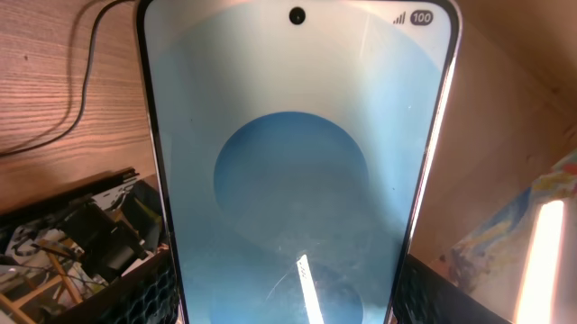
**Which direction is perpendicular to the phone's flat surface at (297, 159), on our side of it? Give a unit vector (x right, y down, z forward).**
(-0.03, 0.36, -0.93)

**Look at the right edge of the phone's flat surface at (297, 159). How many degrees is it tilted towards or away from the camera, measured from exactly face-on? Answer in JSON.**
{"direction": "none", "degrees": 0}

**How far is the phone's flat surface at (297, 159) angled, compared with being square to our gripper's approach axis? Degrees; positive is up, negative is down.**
5

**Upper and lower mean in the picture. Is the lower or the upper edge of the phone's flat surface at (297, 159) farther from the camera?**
The lower edge.

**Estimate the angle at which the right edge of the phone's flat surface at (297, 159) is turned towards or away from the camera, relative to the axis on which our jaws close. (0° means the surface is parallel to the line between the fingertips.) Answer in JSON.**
{"direction": "towards", "degrees": 1}

